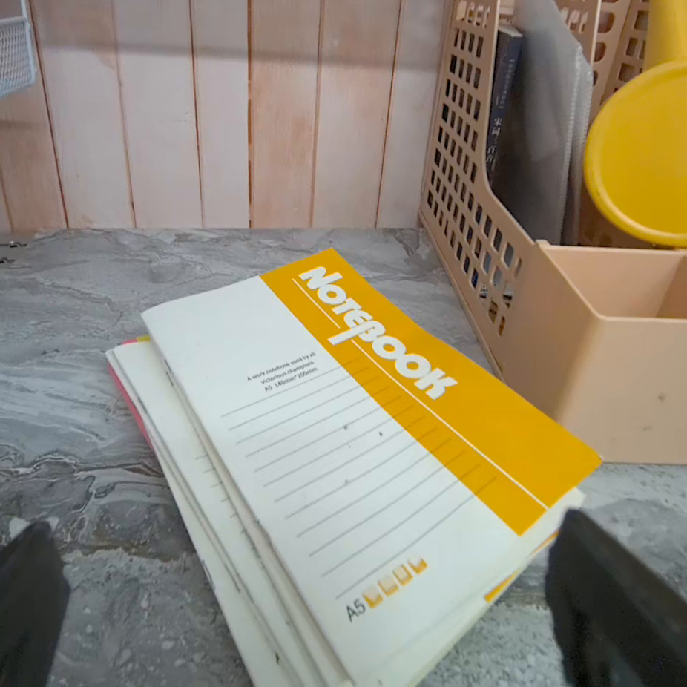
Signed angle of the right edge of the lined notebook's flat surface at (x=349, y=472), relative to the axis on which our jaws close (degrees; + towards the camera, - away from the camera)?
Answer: -2
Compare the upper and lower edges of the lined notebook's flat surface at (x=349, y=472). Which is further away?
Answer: The upper edge
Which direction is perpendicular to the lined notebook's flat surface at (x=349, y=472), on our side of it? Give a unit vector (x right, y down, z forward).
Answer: [0.07, -0.75, -0.66]
